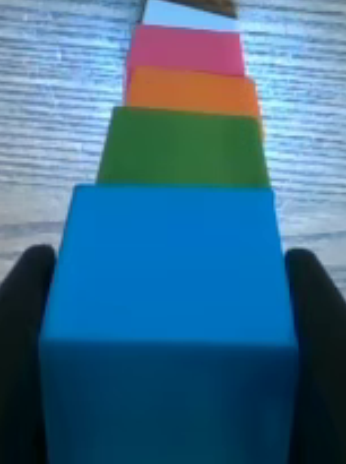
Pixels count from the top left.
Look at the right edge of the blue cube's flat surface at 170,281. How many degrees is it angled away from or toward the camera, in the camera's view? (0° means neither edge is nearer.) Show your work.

Normal (right, down, forward): [0.04, -0.69, -0.72]
Result: 3° away from the camera

